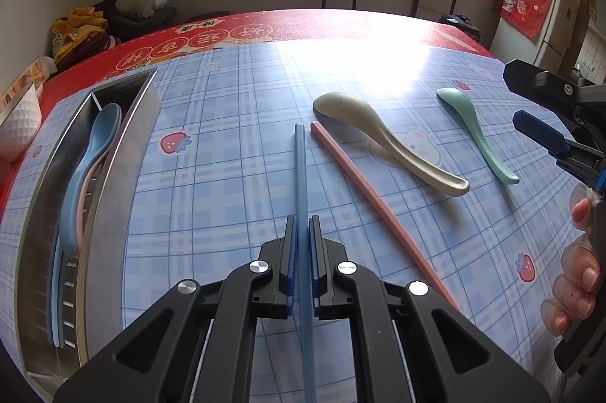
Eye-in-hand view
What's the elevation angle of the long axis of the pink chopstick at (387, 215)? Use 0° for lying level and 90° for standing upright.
1°
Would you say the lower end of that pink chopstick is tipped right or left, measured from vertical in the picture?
right
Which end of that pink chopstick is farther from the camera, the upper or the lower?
the upper end
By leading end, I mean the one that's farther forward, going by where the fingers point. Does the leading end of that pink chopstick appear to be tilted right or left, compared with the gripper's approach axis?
left
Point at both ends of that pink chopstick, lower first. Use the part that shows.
(455, 311) and (312, 122)
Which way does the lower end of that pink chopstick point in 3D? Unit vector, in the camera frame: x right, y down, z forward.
(0.48, 0.77, -0.42)
